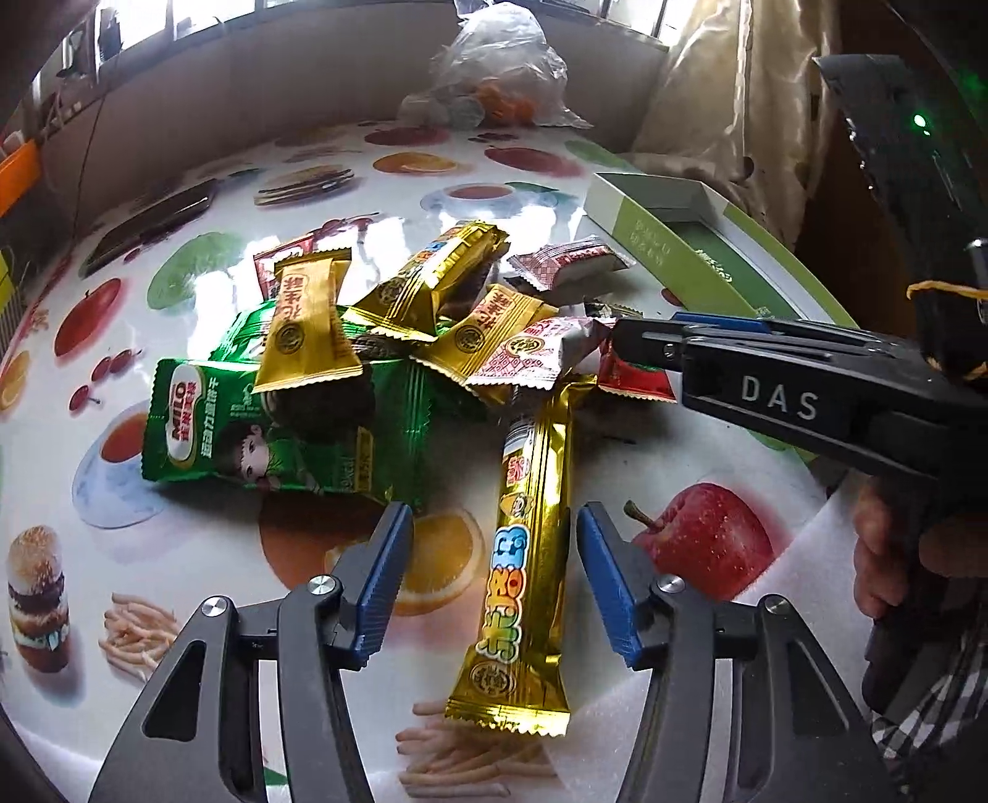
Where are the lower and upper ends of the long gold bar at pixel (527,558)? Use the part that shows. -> (501,732) and (545,381)
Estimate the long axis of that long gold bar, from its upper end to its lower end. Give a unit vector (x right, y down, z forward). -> [-0.14, 0.84, -0.52]
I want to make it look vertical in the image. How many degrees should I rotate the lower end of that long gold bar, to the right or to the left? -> turn it right by 7 degrees
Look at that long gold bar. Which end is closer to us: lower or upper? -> lower
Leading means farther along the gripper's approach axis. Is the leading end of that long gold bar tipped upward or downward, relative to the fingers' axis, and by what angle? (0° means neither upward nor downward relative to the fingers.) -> up by 45 degrees
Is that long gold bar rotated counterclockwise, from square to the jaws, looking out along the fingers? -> no
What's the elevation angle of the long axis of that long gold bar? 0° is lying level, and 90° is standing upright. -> 4 degrees
